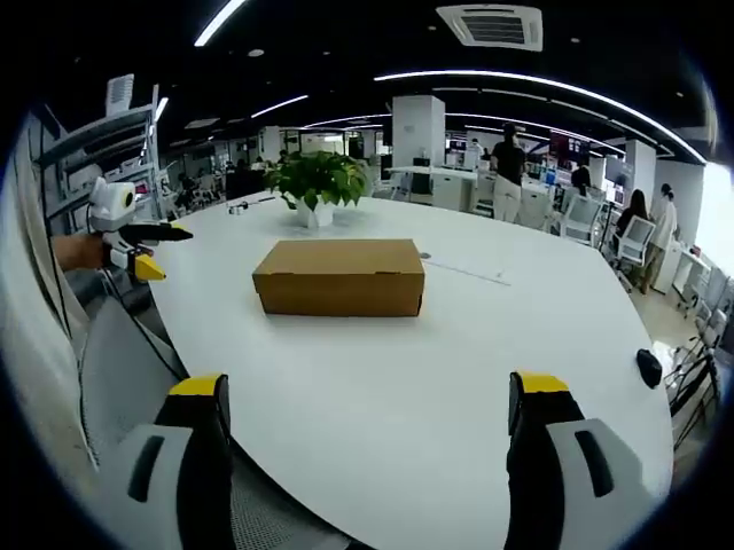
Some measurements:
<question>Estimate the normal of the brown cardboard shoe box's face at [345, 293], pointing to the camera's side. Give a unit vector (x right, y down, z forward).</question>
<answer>x=-0.03, y=0.53, z=-0.85</answer>
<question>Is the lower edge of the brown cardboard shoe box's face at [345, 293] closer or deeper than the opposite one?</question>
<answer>deeper</answer>
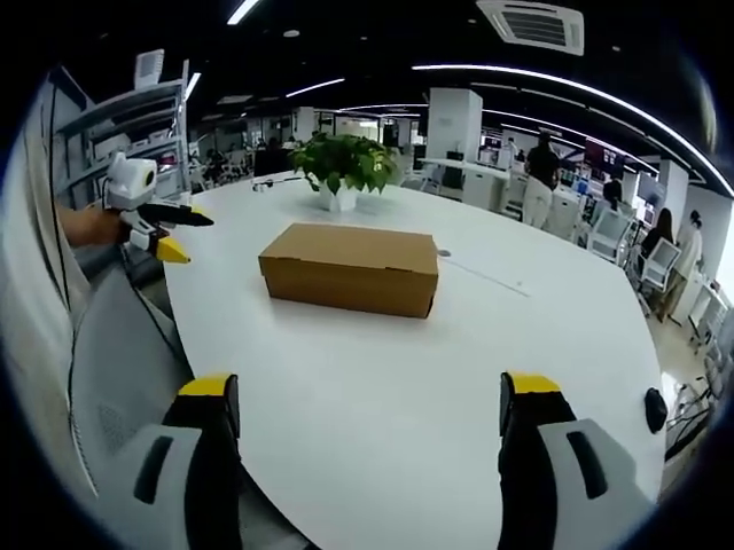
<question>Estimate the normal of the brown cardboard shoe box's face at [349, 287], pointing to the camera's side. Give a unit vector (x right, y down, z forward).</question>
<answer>x=-0.17, y=0.56, z=-0.81</answer>
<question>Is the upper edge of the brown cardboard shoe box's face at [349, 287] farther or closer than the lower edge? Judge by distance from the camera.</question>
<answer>closer</answer>
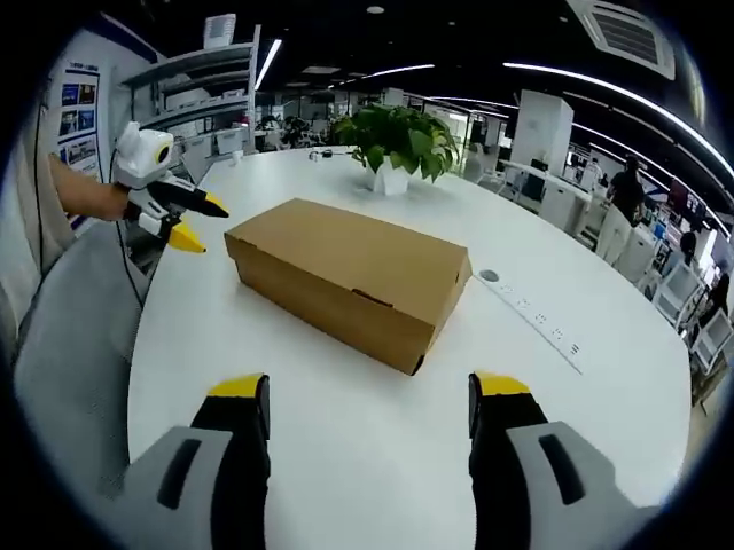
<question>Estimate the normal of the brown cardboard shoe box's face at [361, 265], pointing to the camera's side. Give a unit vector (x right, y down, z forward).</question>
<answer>x=0.05, y=-0.80, z=-0.60</answer>
